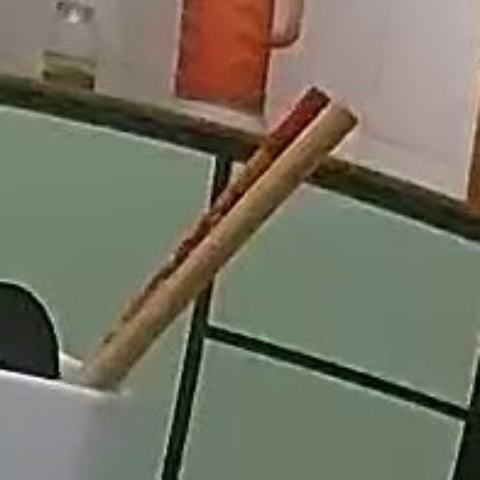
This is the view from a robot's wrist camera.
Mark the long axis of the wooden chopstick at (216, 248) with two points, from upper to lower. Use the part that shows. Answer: (349, 107) and (81, 391)
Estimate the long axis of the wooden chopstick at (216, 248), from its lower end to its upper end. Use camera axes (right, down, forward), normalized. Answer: (0.69, -0.72, -0.09)
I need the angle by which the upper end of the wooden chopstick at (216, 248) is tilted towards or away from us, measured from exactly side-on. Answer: towards by 6°
